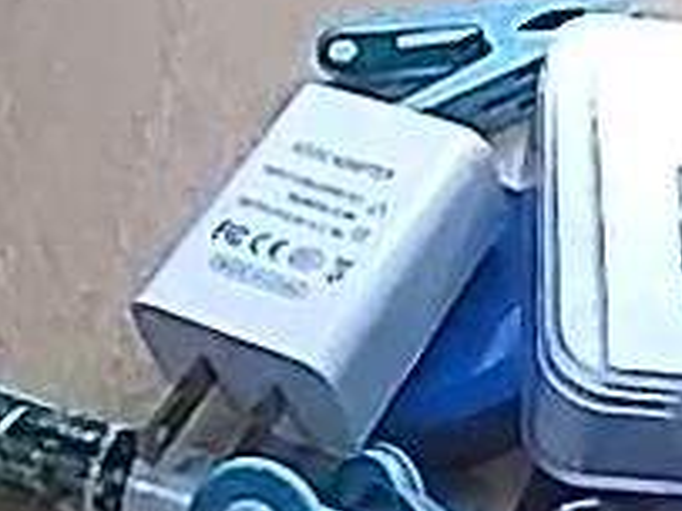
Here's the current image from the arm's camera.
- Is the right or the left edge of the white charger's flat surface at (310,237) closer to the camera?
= Right.
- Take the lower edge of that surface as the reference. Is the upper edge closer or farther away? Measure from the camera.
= Farther away.
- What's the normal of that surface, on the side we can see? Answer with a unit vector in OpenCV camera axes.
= x=-0.21, y=-0.64, z=-0.74
